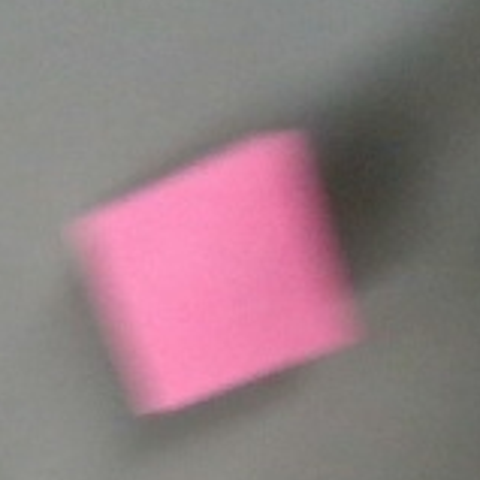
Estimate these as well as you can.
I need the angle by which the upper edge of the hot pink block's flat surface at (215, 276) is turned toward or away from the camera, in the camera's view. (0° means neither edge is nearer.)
6° toward the camera

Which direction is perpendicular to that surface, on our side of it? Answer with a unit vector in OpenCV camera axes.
x=0.04, y=0.08, z=-1.00

